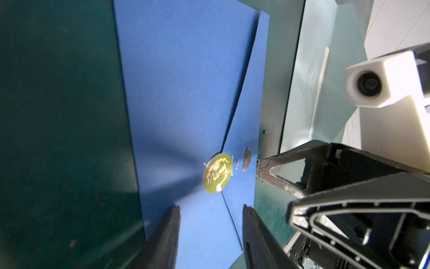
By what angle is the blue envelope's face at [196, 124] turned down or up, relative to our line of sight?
down by 12 degrees
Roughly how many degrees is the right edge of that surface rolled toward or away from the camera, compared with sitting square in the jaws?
away by 41 degrees
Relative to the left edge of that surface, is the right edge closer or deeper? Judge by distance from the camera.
deeper
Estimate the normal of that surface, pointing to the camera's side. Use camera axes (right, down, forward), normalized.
x=0.67, y=0.21, z=-0.72
